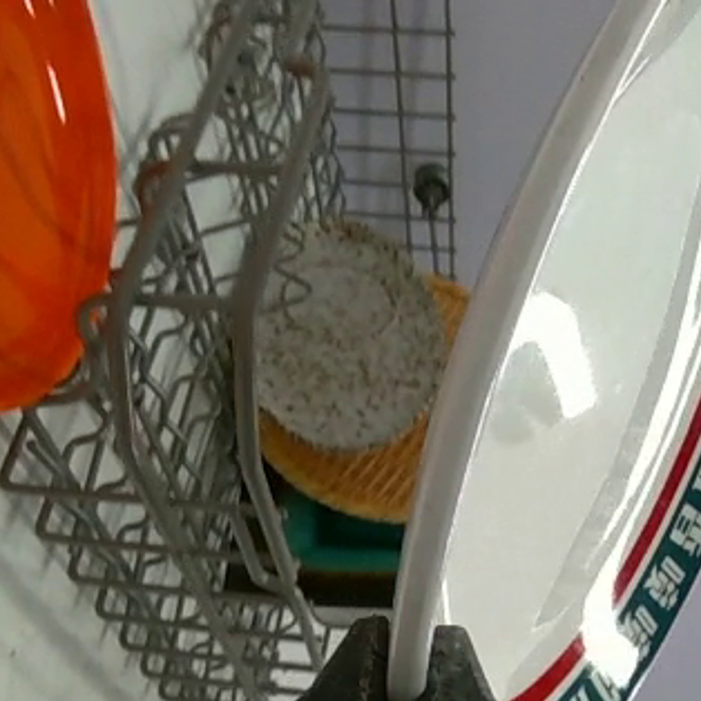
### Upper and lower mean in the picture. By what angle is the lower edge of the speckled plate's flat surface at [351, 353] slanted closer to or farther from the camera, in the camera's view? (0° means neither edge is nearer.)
Closer by 46°.

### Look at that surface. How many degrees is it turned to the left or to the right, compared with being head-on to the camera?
Right by 5°.

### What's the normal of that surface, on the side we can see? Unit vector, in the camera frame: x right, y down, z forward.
x=0.06, y=-0.72, z=-0.69

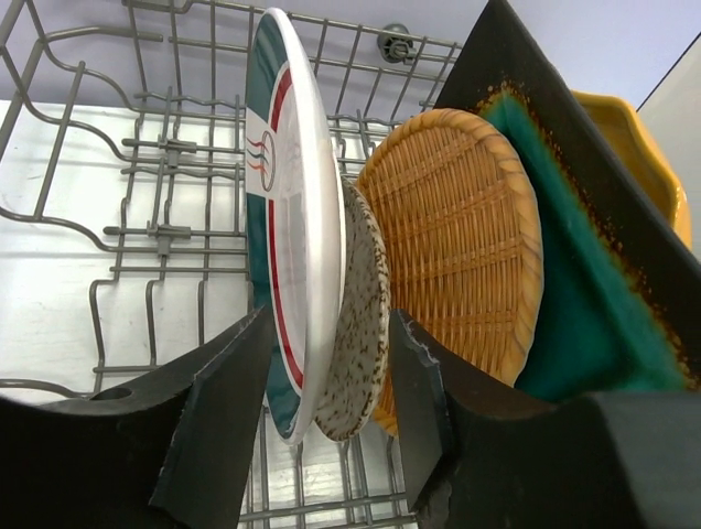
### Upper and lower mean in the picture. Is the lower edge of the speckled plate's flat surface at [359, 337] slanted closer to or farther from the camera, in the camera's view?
Closer.

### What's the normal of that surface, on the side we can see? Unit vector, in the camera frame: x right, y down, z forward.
x=-0.91, y=-0.16, z=-0.39

